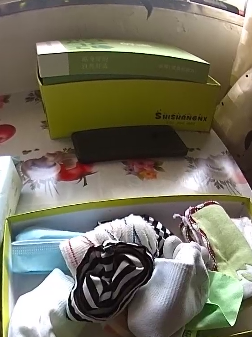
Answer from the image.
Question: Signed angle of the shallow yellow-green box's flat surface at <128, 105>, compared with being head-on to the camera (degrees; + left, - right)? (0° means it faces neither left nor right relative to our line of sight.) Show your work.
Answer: Normal (right, down, forward): (0.24, 0.64, -0.73)
Result: -17

